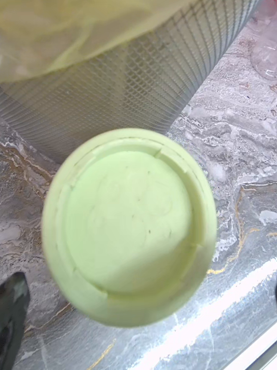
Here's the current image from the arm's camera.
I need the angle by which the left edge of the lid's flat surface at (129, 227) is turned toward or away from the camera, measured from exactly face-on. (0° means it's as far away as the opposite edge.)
toward the camera by 5 deg
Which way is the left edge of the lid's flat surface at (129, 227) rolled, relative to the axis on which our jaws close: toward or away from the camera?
toward the camera
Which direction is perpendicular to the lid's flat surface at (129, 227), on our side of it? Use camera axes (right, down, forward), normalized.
x=0.13, y=-0.16, z=-0.98
